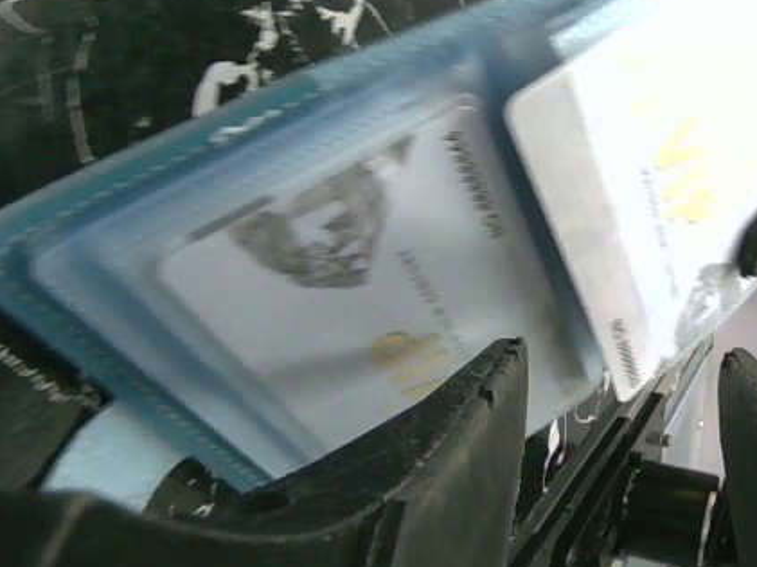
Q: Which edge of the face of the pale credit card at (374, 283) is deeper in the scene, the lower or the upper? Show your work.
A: Normal (right, down, forward): (0.35, 0.58, -0.74)
Result: Lower.
